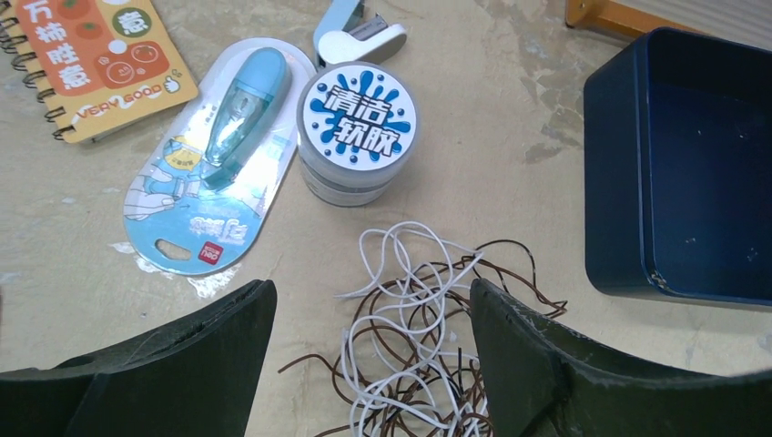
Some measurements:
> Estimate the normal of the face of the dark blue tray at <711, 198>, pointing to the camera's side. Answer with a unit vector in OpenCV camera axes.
[0.18, -0.19, -0.97]
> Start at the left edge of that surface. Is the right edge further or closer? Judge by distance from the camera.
Further.
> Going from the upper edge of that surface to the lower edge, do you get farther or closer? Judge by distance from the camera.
Closer.
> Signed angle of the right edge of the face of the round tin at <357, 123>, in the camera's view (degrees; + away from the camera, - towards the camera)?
6
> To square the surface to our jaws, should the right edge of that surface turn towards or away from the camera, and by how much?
Turn it towards the camera by 10 degrees.
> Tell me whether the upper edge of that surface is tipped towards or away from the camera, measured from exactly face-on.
Away.
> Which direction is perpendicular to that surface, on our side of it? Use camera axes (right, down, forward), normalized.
[0.17, -0.18, -0.97]
